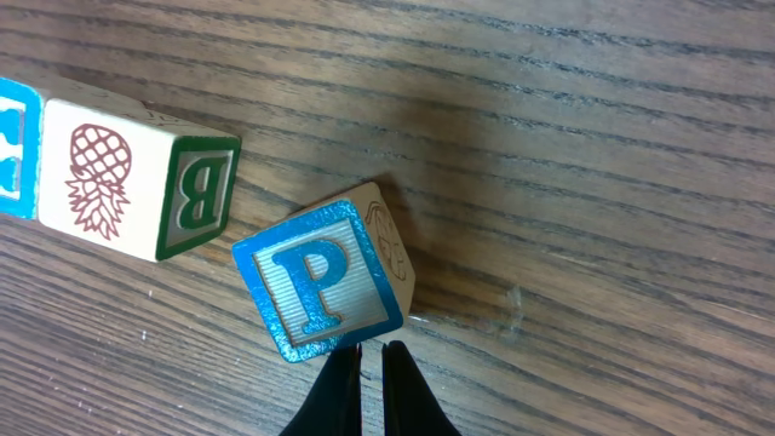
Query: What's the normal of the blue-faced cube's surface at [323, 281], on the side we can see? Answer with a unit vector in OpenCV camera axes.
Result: (-0.13, 0.18, -0.97)
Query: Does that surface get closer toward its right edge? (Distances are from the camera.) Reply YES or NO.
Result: YES
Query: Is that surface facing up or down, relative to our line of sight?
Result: Down.
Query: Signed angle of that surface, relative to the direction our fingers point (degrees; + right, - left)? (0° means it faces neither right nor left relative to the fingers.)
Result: -8
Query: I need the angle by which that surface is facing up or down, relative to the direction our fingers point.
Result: 14 deg up.
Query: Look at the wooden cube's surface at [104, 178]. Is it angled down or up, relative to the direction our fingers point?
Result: Up.
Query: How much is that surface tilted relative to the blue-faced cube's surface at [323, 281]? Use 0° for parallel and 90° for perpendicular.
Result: 1 deg.
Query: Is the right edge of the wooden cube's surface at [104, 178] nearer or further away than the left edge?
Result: Nearer.
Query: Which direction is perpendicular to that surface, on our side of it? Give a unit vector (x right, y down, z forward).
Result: (-0.12, 0.18, -0.98)
